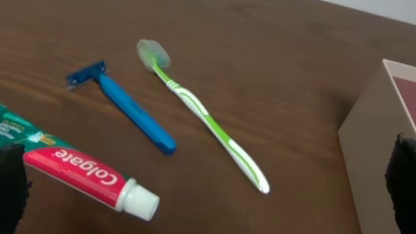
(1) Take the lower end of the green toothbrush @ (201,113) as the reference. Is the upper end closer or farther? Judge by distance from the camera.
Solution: farther
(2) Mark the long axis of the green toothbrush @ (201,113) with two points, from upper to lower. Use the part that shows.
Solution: (137,43) and (270,189)
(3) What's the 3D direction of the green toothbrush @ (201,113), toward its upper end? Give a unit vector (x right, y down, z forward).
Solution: x=-0.62, y=-0.66, z=0.43
